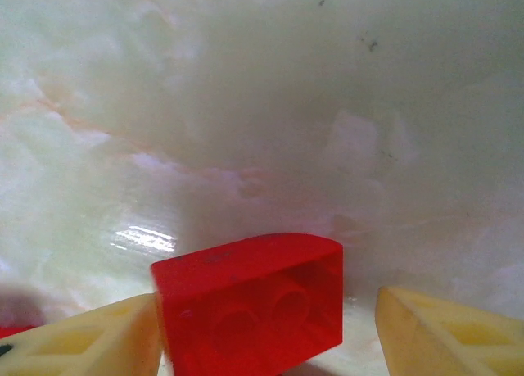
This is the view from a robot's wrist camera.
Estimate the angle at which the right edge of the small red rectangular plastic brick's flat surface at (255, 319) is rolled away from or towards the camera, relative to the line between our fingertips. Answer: away by 21°
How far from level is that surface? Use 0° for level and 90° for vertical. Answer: 30°
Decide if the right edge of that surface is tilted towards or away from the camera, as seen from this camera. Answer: away
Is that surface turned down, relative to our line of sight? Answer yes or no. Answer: yes
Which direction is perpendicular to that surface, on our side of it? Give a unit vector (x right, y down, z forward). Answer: (0.35, 0.18, -0.92)
